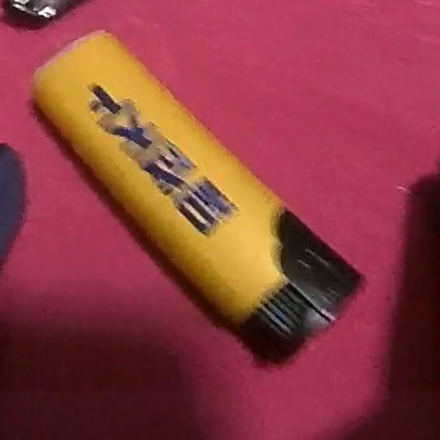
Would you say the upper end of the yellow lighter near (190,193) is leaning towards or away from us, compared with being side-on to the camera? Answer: away
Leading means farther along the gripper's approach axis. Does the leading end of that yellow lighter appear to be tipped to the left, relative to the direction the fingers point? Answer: yes
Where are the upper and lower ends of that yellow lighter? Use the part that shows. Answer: (66,47) and (321,331)
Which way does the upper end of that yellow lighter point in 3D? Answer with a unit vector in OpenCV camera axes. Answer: [-0.66, -0.73, 0.18]
